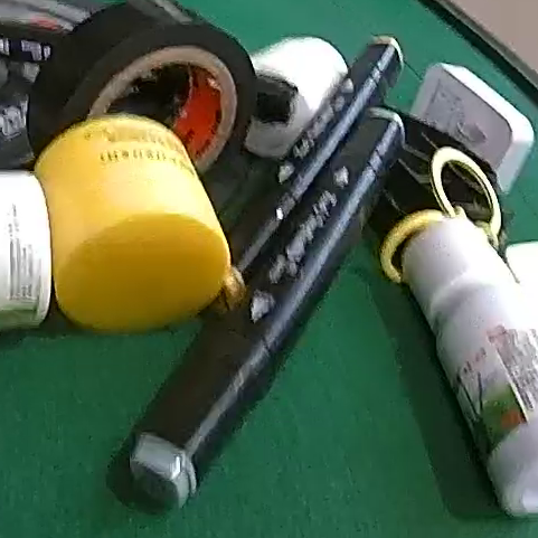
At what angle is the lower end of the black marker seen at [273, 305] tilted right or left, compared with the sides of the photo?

33 deg left

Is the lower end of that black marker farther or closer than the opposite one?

closer

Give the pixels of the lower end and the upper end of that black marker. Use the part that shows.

[140, 492] and [391, 111]

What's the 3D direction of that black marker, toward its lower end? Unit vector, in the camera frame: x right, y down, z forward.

[-0.41, 0.57, -0.71]

